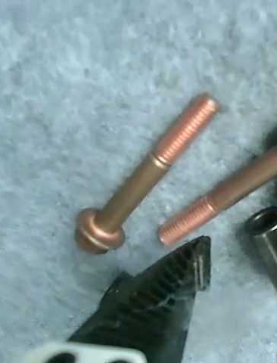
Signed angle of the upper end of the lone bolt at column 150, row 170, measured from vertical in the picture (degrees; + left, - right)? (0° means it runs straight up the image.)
-39
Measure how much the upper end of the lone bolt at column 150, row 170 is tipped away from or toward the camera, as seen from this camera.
toward by 23°
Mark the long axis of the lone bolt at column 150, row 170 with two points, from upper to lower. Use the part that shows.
column 211, row 96 and column 85, row 250
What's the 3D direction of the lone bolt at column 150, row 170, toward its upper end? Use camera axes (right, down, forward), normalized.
[0.56, -0.72, -0.41]
